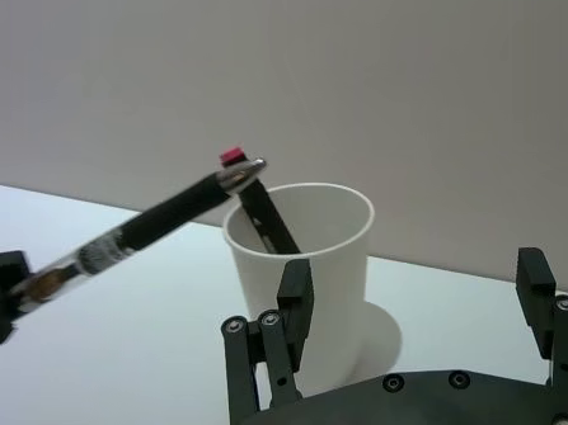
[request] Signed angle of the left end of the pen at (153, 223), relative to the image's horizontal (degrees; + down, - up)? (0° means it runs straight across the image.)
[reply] 30
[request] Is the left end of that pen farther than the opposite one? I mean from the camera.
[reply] Yes.
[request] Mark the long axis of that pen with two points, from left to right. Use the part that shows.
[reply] (13, 304) and (264, 160)
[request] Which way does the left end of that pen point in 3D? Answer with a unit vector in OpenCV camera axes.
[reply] [-0.84, 0.48, 0.24]
